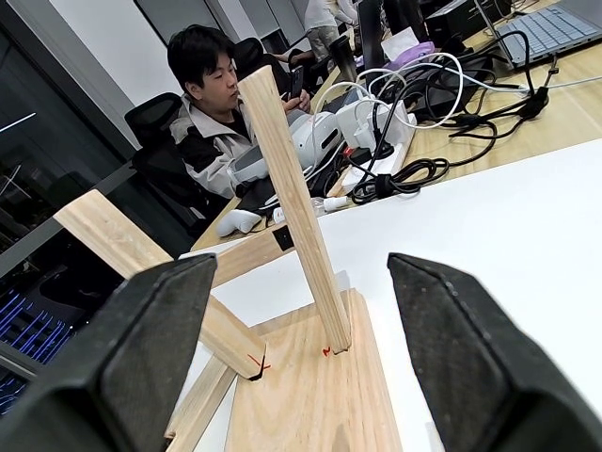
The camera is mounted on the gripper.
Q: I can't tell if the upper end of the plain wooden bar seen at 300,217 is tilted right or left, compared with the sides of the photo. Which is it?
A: Left.
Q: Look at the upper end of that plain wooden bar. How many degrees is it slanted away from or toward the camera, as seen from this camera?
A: Toward by 22°.
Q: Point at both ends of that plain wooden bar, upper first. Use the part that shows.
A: 253,70 and 343,351
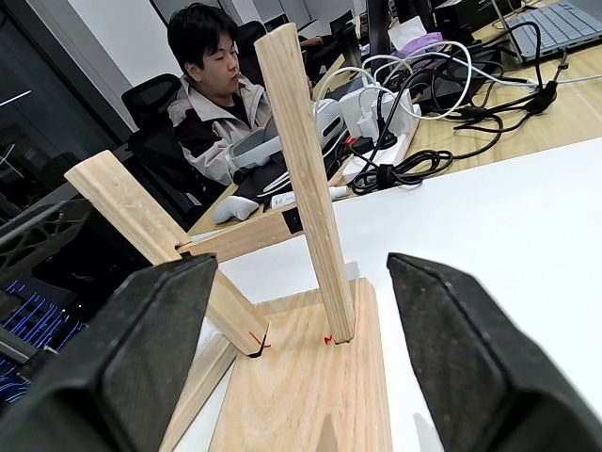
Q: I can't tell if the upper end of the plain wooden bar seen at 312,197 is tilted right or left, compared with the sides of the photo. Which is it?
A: Left.
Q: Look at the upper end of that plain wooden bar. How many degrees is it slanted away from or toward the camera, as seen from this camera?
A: Toward by 26°.
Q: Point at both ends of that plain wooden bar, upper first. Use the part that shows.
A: 273,28 and 345,341
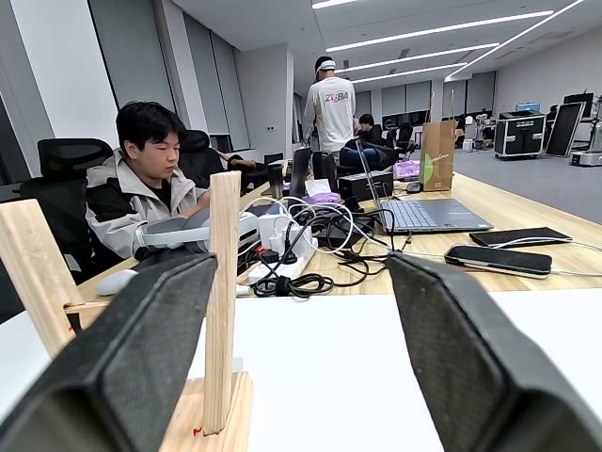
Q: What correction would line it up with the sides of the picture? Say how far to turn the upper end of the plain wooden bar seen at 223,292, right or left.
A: Turn it left by 3°.
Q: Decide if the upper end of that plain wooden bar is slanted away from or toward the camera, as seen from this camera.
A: Toward.
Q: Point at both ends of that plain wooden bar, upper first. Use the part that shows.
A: 228,170 and 217,433
